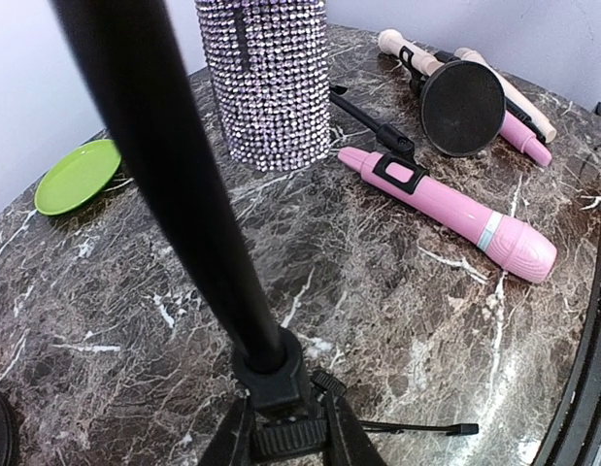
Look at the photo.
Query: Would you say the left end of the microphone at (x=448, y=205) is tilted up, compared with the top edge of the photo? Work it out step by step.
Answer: Ends: left (x=341, y=148); right (x=550, y=271)
Result: yes
